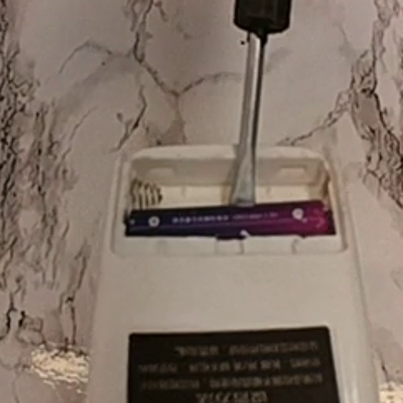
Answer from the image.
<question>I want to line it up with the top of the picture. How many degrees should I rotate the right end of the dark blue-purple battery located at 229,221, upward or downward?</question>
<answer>Turn it 1 degree downward</answer>
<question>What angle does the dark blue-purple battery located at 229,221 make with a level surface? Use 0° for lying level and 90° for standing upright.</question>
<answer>10 degrees</answer>
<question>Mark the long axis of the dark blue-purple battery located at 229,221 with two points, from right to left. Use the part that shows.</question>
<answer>333,219 and 125,222</answer>
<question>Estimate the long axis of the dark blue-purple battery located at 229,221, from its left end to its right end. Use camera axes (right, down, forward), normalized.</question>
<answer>x=1.00, y=-0.01, z=-0.03</answer>
